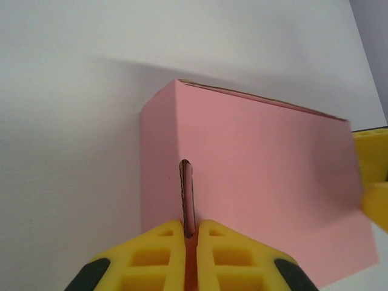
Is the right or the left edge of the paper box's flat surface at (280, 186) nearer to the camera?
Left.
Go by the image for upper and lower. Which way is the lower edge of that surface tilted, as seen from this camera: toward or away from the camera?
Toward.
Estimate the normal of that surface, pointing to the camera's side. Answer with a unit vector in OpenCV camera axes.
[0.53, -0.21, -0.82]
